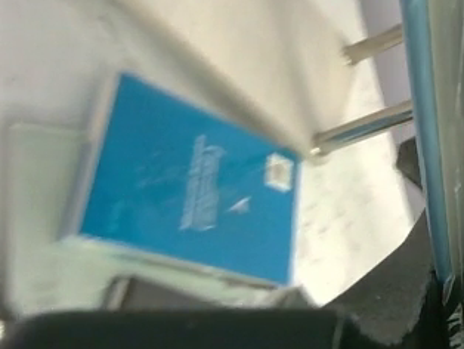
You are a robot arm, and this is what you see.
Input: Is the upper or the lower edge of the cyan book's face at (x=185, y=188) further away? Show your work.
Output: Normal (right, down, forward): (0.64, -0.23, -0.74)
Result: Upper.
